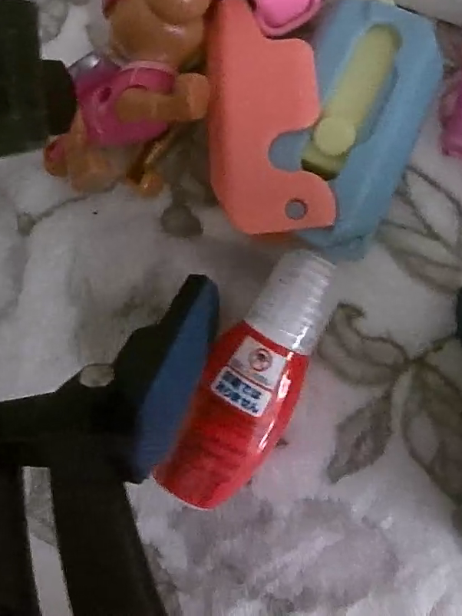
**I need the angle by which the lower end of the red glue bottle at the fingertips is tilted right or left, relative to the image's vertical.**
Left by 27 degrees.

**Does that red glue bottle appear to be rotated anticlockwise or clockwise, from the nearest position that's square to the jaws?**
Clockwise.

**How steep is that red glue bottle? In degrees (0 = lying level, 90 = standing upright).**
10 degrees.

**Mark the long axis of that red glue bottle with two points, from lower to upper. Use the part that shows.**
column 189, row 504 and column 318, row 254

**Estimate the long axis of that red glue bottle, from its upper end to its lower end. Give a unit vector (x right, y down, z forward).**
[-0.47, 0.88, -0.03]

